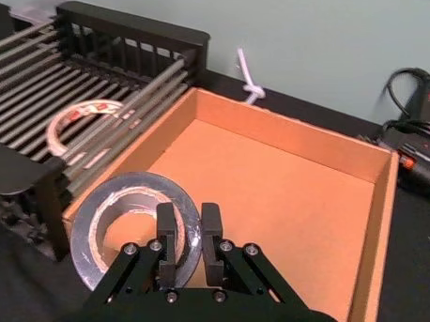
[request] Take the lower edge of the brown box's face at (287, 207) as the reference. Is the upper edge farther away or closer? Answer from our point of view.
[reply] Farther away.
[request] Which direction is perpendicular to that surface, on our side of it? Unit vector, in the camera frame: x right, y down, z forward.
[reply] x=0.06, y=-0.73, z=-0.68
